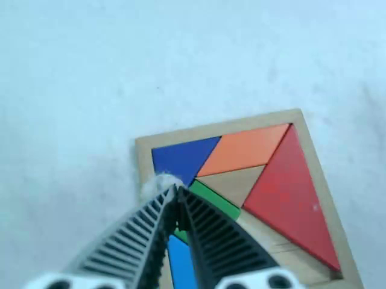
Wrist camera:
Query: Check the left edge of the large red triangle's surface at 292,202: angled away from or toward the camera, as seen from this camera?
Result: toward the camera
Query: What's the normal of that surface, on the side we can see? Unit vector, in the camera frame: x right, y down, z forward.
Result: [0.07, -0.24, -0.97]
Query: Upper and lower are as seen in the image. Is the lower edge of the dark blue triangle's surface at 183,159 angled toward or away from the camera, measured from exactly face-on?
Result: toward the camera
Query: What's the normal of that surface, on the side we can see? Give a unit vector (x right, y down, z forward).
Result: [0.02, -0.25, -0.97]
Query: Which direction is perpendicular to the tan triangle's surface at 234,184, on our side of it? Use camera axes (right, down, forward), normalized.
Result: [0.09, -0.16, -0.98]
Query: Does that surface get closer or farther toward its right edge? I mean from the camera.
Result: farther
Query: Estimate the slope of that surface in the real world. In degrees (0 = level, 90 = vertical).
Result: 4 deg
